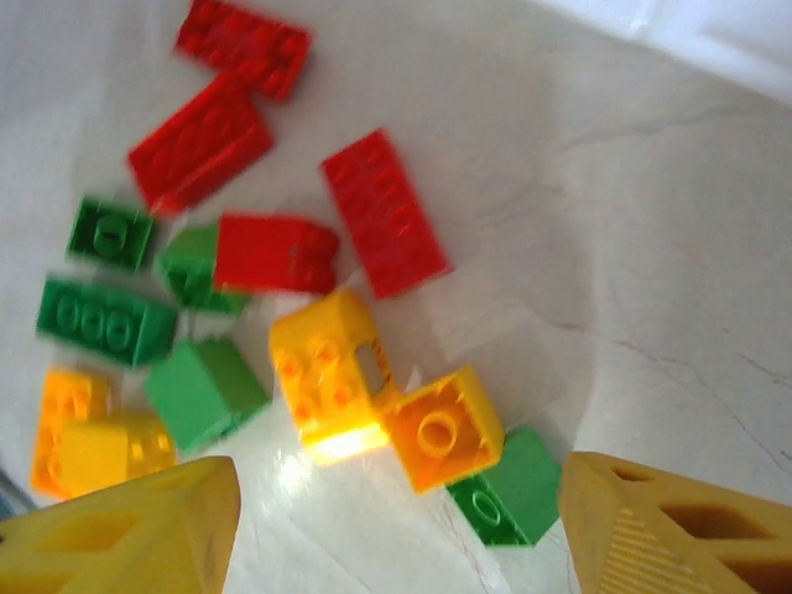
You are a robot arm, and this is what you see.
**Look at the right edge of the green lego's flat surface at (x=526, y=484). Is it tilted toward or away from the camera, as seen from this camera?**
Away

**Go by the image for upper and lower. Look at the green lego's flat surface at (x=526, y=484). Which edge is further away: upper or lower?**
Upper

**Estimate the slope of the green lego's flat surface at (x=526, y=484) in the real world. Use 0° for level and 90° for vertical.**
46 degrees

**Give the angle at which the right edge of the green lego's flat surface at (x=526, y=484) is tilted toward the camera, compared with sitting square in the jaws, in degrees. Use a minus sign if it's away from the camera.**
-22

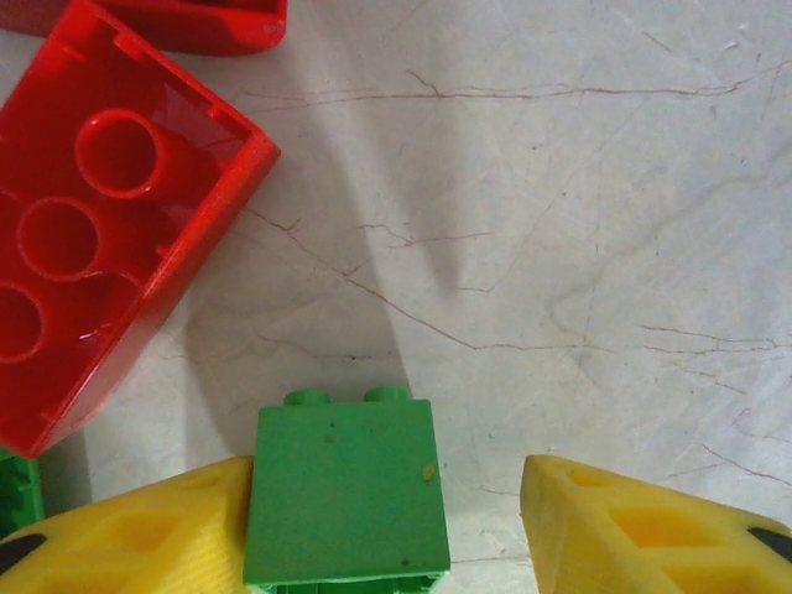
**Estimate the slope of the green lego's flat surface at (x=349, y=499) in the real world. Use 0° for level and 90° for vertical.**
40 degrees

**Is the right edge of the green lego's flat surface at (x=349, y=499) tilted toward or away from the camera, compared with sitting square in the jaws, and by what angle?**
0 degrees

